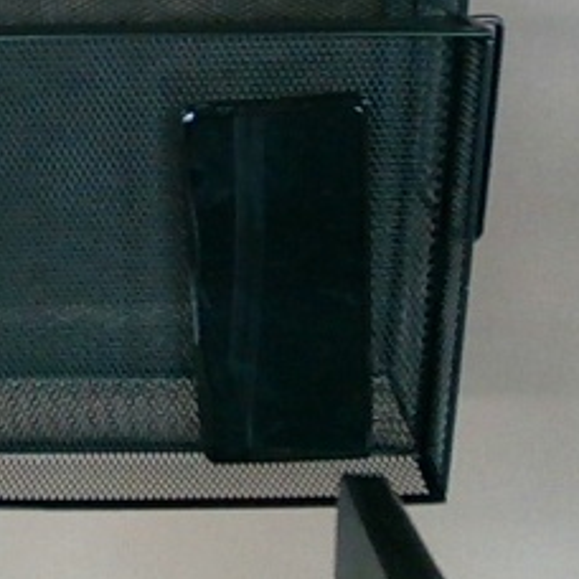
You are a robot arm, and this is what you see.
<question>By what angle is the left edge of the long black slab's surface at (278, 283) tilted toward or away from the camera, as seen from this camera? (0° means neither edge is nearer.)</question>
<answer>6° toward</answer>
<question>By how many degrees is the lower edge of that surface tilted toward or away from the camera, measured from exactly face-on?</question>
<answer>26° away</answer>
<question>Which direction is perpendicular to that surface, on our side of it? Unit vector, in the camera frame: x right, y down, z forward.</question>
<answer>(0.11, 0.44, -0.89)</answer>
